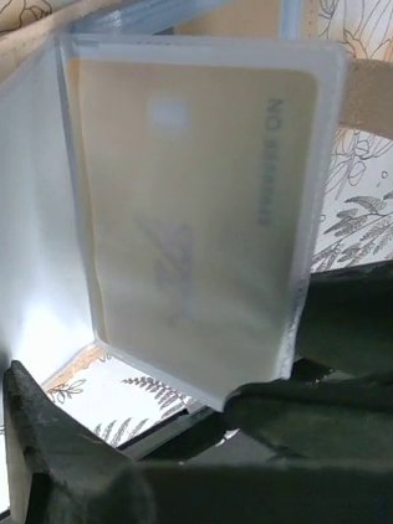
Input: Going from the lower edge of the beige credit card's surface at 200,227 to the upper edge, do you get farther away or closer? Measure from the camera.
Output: closer
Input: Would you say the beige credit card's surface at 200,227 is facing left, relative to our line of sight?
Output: yes
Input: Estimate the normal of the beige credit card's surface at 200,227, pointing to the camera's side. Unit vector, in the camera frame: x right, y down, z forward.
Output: [-0.56, 0.41, -0.72]
